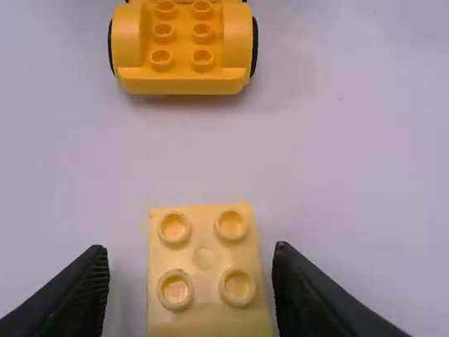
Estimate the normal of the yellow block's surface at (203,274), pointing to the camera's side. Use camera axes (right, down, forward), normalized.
(0.10, -0.46, -0.88)

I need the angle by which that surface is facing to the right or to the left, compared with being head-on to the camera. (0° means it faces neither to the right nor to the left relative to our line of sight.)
3 deg right.

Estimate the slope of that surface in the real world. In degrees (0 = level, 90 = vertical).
1 deg.

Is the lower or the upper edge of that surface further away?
Upper.

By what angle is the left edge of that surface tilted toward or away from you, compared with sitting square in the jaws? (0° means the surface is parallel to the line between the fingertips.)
1 deg toward.

